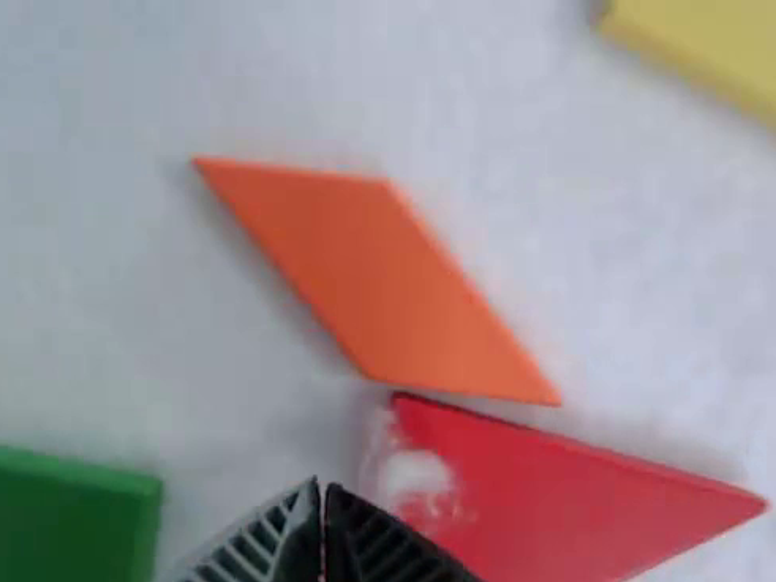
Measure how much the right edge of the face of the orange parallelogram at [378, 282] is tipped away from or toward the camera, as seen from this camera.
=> toward by 1 degree
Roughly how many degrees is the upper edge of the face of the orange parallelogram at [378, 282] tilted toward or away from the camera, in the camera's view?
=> away by 1 degree
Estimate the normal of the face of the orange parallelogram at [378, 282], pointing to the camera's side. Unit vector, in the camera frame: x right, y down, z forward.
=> (0.00, -0.01, -1.00)
